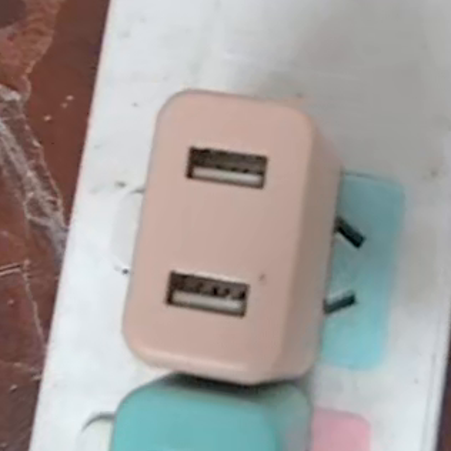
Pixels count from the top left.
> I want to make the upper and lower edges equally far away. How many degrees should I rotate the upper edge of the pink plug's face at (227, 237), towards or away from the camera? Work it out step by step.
Normal (right, down, forward): [-0.21, -0.09, -0.97]
Result: Turn it towards the camera by 5°
